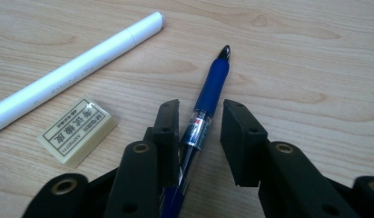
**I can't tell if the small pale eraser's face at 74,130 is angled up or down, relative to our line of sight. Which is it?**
Up.

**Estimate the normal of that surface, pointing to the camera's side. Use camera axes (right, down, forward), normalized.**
(0.07, -0.42, -0.91)

